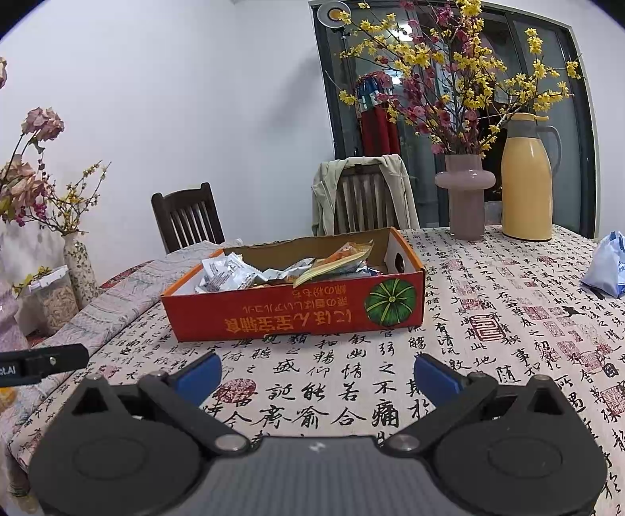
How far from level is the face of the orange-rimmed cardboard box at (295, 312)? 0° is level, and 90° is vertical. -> 87°
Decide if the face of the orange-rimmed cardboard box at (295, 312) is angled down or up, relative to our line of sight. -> down
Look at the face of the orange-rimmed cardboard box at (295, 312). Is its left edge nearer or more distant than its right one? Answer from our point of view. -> more distant
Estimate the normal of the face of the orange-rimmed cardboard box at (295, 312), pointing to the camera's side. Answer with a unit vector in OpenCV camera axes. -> (-0.09, 0.36, -0.93)
